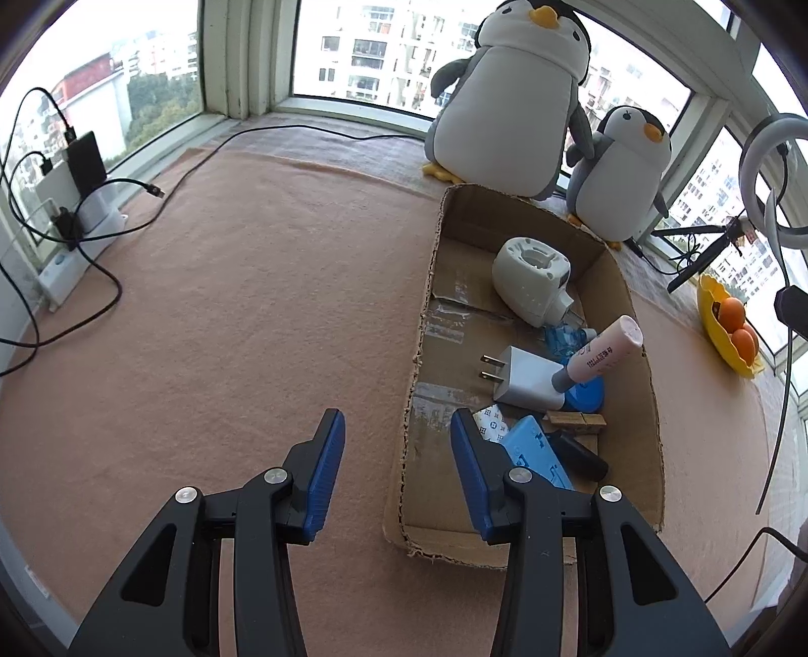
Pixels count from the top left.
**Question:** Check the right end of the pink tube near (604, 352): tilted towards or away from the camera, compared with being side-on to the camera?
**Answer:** towards

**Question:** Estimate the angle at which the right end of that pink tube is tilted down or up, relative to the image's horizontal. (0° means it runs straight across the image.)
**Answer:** up by 37 degrees

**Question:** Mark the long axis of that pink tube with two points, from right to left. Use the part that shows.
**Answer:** (637, 325) and (568, 377)

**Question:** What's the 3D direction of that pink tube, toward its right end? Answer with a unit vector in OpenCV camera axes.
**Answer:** (0.23, -0.53, -0.81)

